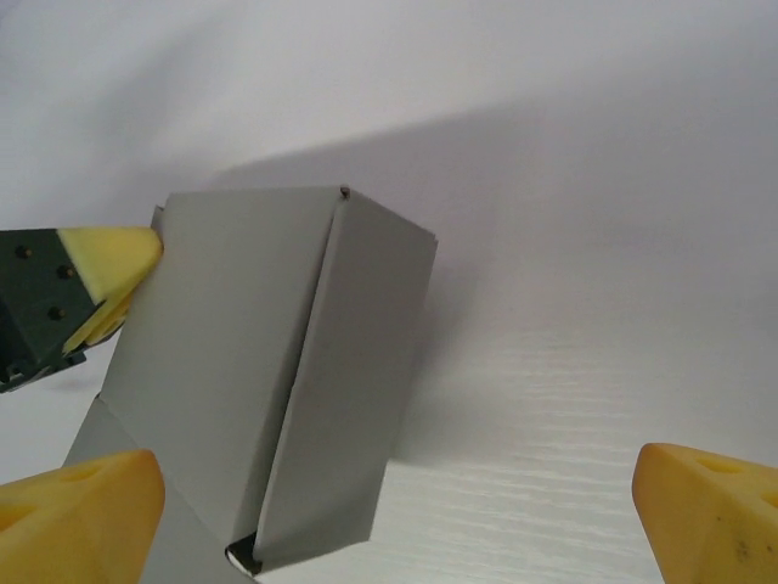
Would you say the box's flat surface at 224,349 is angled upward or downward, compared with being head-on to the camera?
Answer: Upward
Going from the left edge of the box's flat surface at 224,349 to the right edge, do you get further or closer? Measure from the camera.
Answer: Closer
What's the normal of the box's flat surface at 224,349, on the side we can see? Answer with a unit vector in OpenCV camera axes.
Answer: (-0.66, -0.24, -0.71)
